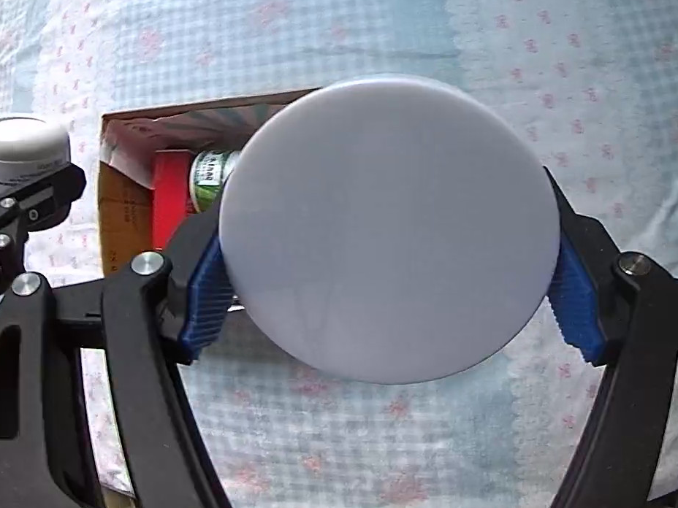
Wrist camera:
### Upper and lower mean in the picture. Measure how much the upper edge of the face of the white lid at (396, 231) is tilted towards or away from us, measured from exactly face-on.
Towards by 20°.

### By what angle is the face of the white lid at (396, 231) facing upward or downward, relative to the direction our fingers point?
Up by 17°.

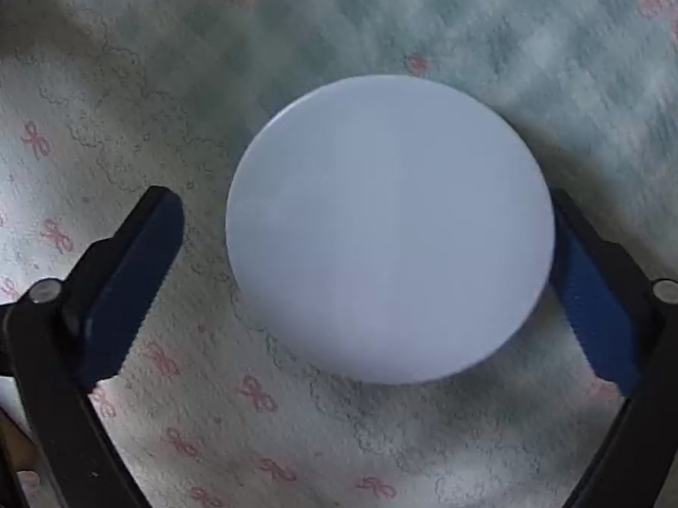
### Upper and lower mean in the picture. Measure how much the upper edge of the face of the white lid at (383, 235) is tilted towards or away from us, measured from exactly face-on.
Towards by 17°.

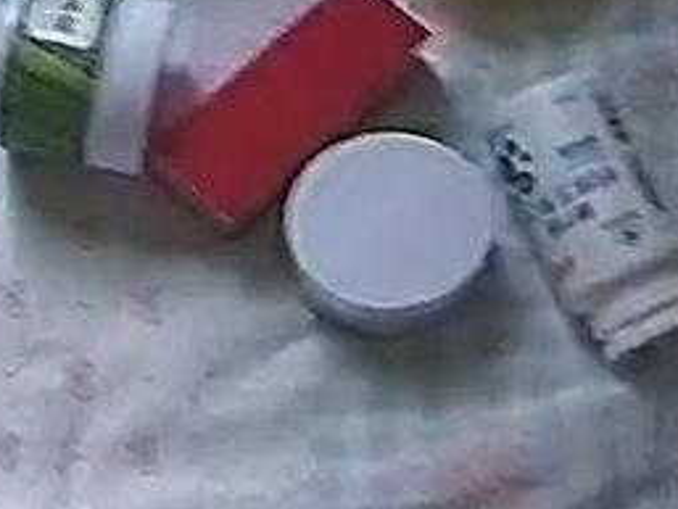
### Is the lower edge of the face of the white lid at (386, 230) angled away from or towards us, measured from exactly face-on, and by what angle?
Towards by 17°.

